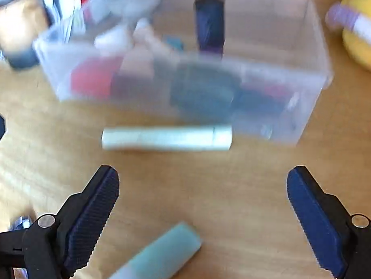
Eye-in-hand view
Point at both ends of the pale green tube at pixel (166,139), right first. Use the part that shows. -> (232,138) and (101,138)
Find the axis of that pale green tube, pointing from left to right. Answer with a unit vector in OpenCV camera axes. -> [1.00, -0.01, -0.07]
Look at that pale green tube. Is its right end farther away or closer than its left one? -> closer
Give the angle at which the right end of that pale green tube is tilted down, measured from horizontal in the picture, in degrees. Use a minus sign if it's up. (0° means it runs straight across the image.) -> 0
